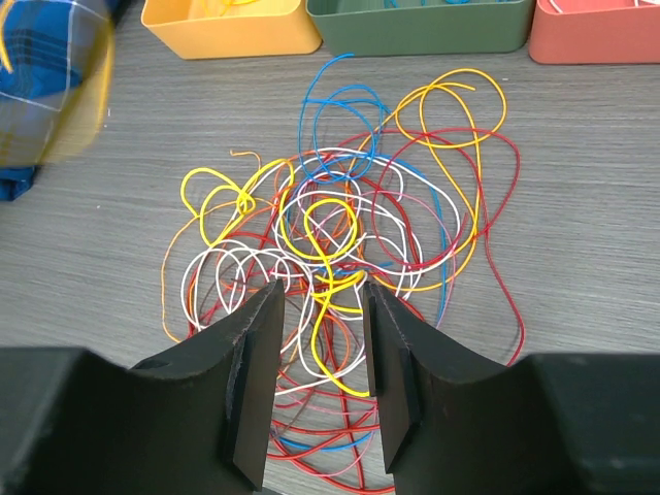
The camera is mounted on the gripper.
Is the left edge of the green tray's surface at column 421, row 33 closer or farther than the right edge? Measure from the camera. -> Farther
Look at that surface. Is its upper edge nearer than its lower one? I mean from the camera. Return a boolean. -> True
